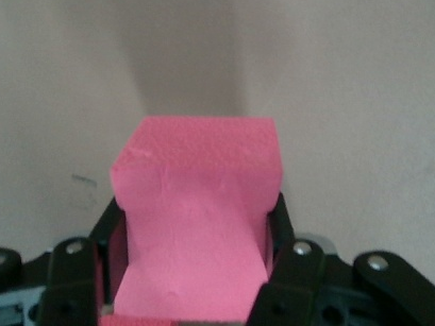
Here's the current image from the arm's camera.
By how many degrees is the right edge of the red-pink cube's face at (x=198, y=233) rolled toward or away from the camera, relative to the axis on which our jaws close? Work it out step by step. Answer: Normal (right, down, forward): x=-0.02, y=0.40, z=-0.92
Line between the fingertips: x=1.00, y=-0.02, z=-0.02
Result: 0°
